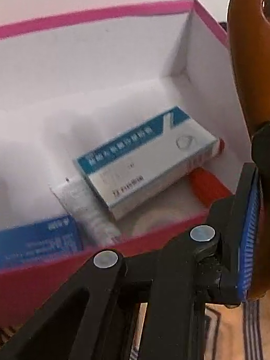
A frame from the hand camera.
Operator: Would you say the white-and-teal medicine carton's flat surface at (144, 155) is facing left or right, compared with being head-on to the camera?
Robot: Left.
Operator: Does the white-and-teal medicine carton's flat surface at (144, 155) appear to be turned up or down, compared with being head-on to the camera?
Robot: Up.
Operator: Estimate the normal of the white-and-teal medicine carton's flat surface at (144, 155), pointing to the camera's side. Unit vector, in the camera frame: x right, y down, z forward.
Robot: x=-0.17, y=-0.60, z=-0.78
